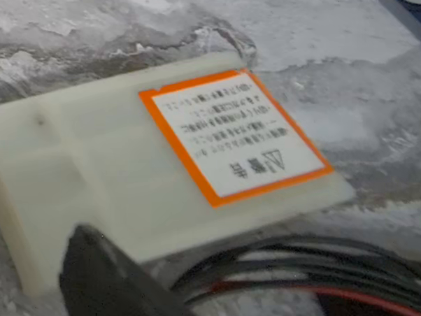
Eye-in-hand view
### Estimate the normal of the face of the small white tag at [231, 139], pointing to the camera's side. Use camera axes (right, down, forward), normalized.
[0.50, -0.43, -0.75]

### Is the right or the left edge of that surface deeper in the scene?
The right edge

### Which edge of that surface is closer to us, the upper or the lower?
The lower edge

